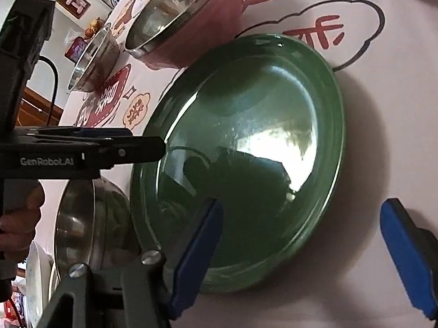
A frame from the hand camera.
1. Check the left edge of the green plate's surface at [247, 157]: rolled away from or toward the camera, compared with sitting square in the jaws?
Away.
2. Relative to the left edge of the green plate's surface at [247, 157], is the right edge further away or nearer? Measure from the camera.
Nearer.
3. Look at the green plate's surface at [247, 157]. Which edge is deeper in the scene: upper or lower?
Upper.
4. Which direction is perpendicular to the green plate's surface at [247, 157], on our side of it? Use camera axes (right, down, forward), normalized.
[-0.63, -0.31, -0.71]
